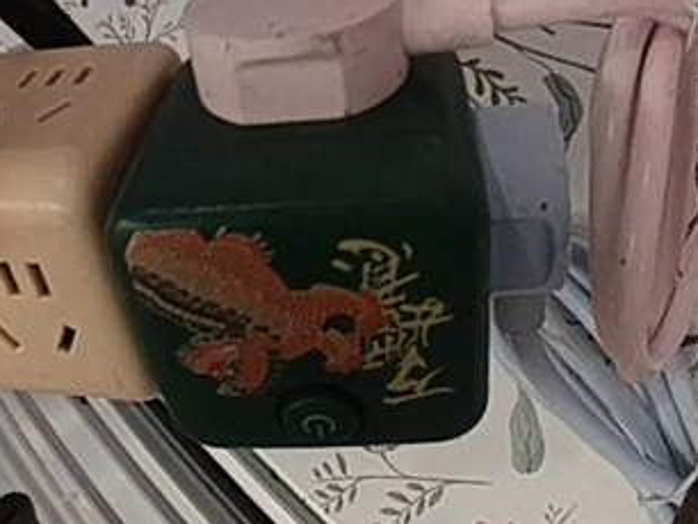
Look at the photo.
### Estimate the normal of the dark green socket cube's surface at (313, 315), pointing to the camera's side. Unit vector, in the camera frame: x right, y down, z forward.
x=-0.04, y=0.60, z=-0.80

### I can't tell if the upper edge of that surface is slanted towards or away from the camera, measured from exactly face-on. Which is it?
towards the camera

